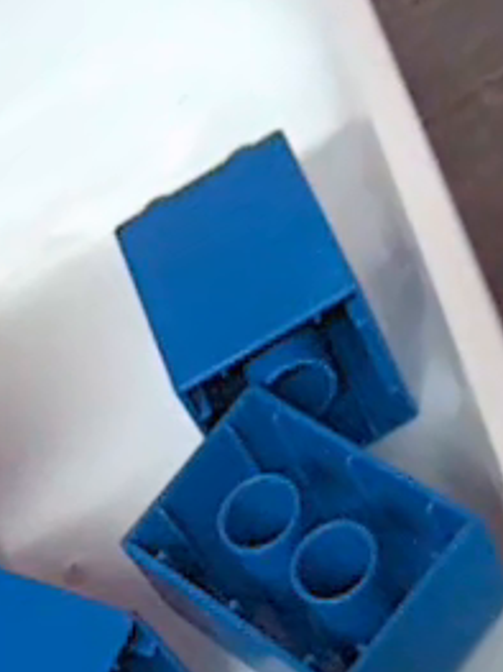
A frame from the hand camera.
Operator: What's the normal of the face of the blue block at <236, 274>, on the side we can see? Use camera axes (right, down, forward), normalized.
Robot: [-0.39, -0.60, -0.70]
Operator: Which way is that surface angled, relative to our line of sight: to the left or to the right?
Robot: left
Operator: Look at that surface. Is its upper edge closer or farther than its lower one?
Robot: farther
